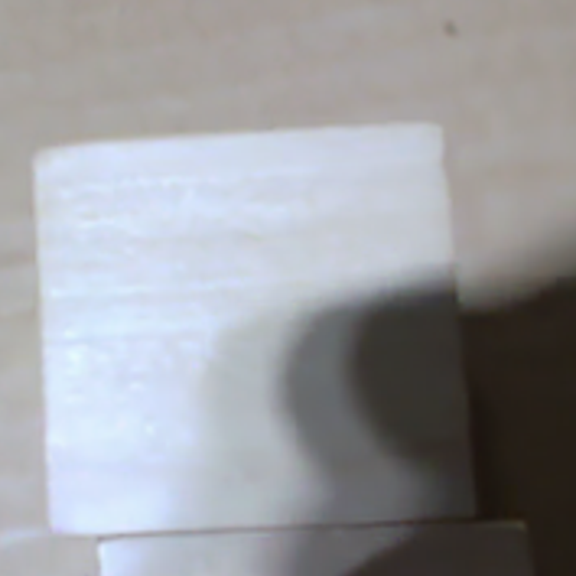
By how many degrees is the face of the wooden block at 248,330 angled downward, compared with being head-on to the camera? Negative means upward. -6
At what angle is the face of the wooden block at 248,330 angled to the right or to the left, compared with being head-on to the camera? Right by 3 degrees
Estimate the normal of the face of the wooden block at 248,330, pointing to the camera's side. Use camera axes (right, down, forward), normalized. x=0.08, y=-0.14, z=-0.99
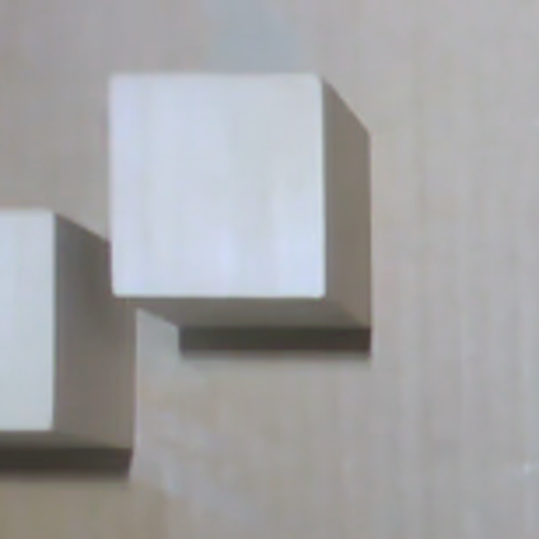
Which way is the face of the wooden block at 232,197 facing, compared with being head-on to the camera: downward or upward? Up
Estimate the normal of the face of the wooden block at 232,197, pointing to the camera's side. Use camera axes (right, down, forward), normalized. x=-0.27, y=-0.18, z=-0.95
